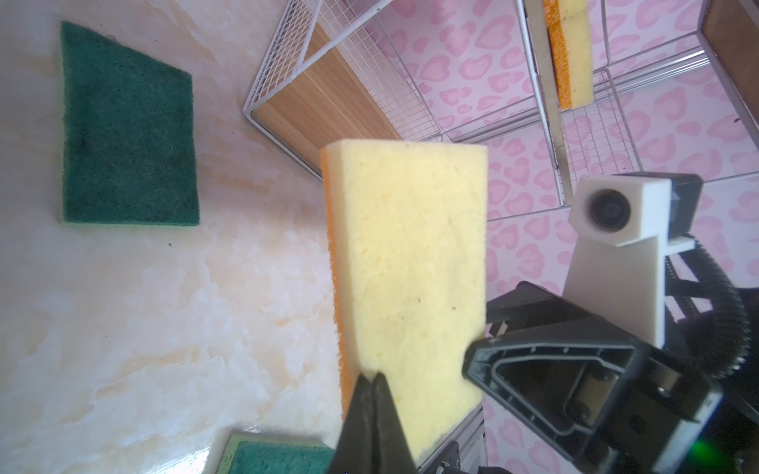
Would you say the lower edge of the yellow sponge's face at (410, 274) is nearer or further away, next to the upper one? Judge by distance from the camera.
Further away
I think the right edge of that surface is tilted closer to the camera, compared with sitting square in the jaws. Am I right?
No
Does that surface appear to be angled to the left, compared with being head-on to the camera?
No
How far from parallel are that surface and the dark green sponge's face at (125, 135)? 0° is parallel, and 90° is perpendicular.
23 degrees
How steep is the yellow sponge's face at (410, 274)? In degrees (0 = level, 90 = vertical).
22 degrees
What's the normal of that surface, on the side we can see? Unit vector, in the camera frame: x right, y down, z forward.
x=0.60, y=0.08, z=-0.80
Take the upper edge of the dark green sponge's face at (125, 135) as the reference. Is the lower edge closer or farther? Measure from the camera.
Closer
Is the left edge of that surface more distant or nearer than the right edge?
Nearer
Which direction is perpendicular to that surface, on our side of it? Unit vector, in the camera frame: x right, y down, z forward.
x=0.82, y=-0.13, z=-0.55
